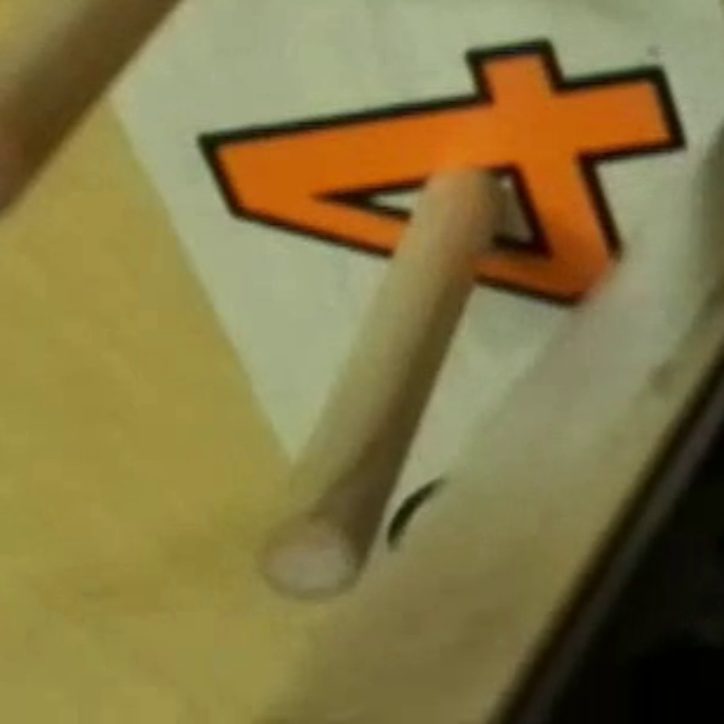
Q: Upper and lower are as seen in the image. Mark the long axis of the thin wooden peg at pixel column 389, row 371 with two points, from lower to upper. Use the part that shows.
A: column 297, row 597 and column 472, row 166
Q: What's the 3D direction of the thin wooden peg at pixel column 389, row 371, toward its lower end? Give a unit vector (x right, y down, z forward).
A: [-0.22, 0.63, -0.74]
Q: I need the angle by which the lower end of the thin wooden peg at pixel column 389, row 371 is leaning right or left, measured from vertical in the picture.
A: 22° left
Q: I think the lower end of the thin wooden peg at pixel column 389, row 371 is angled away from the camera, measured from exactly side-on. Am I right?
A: no
